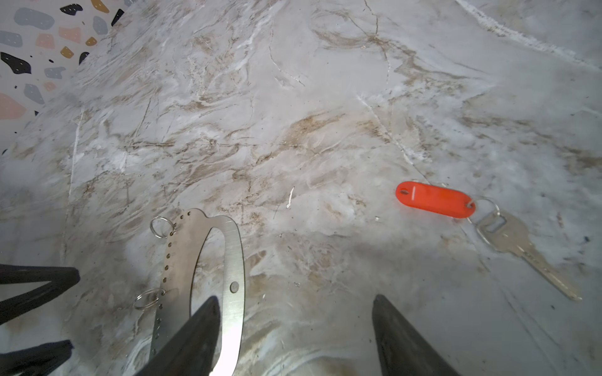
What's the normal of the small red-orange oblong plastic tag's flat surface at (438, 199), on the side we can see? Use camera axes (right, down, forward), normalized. [-0.23, -0.55, -0.80]
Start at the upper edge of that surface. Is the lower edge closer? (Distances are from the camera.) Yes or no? Yes
